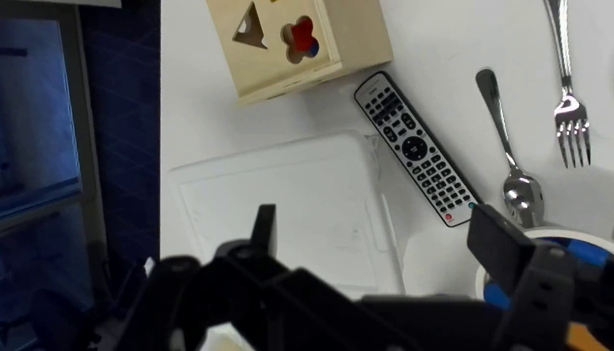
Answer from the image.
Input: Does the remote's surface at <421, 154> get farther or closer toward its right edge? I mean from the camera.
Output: closer
